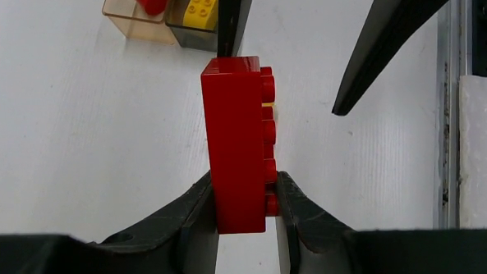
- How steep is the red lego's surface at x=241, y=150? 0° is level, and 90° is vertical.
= 34°
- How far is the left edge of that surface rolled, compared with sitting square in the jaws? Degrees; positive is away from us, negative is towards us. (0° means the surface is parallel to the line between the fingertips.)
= -3
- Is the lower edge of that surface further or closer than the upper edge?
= further
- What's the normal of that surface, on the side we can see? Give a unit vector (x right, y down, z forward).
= x=0.01, y=0.37, z=-0.93
